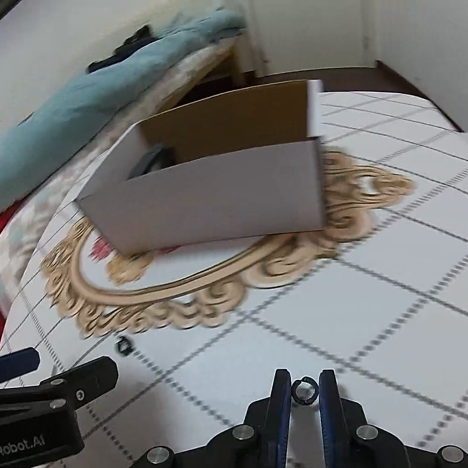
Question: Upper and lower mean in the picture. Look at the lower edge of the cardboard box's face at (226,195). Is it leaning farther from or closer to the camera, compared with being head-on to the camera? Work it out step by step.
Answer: Normal (right, down, forward): (-0.14, 0.74, -0.65)
Result: Farther

